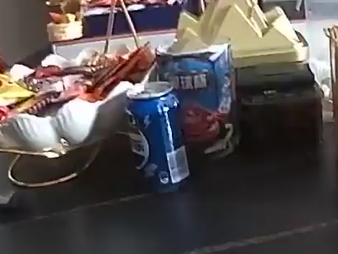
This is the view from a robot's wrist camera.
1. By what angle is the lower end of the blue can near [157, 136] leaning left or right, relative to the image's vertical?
Right by 12°.
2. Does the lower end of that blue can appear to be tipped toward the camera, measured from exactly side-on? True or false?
False.
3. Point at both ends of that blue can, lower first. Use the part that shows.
[169, 189] and [147, 82]
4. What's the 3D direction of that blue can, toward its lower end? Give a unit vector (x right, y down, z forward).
x=0.19, y=0.94, z=0.28
